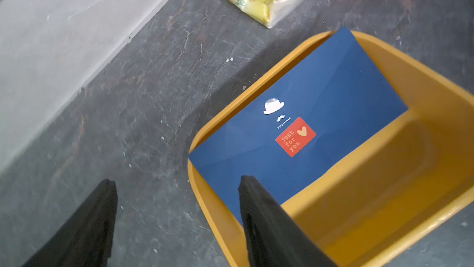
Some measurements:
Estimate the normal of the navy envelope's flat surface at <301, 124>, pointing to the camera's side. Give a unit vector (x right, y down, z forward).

(0.17, 0.32, -0.93)

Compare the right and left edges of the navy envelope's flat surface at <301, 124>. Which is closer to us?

left

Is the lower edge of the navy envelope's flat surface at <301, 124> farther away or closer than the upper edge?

farther away

